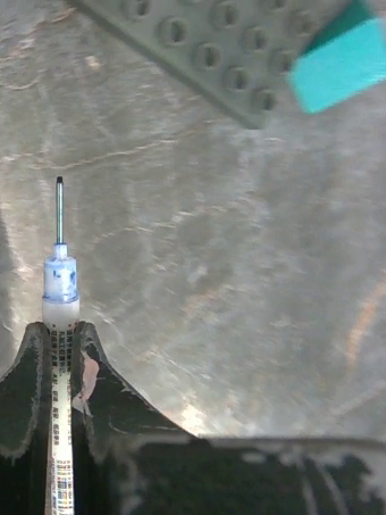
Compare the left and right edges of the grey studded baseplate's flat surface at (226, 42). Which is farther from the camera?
Right
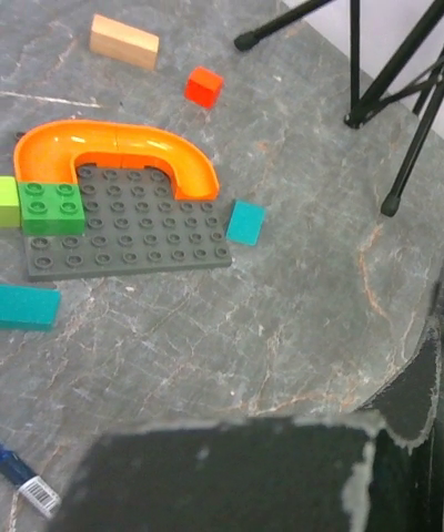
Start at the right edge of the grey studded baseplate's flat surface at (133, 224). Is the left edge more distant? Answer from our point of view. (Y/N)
N
